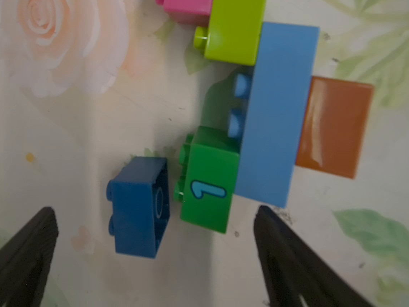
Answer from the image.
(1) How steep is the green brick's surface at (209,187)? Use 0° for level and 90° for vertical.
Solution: 5°
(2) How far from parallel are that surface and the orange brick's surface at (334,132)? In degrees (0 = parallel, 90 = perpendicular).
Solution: 6°
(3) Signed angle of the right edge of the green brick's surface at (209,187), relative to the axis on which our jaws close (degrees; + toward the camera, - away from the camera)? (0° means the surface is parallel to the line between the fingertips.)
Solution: 20
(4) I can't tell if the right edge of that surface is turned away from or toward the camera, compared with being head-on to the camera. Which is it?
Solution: toward
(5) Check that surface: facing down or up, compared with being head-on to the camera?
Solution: down
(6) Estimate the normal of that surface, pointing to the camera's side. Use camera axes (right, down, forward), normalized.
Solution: [-0.17, 0.33, -0.93]
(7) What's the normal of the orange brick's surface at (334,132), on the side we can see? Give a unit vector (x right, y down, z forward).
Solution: [-0.08, 0.28, -0.96]
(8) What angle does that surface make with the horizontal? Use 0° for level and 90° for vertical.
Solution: 2°
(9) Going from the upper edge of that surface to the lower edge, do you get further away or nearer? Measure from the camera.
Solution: further away
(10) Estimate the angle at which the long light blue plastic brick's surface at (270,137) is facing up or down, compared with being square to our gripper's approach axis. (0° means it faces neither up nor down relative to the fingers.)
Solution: up by 22°
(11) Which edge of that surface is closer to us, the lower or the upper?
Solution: upper
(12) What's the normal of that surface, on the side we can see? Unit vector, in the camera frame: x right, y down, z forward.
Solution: [-0.11, 0.33, -0.94]
